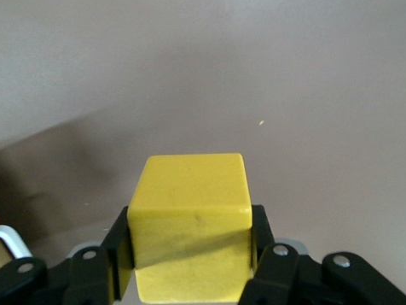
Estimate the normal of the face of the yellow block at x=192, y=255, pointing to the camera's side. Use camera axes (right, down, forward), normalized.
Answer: x=-0.09, y=0.40, z=-0.91
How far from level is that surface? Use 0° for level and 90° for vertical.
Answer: 3°
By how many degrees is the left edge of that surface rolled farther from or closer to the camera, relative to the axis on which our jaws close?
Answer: farther by 4°
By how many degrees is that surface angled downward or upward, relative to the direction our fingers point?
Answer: down by 8°
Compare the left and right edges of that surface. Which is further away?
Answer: left
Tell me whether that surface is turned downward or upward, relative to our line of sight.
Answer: down
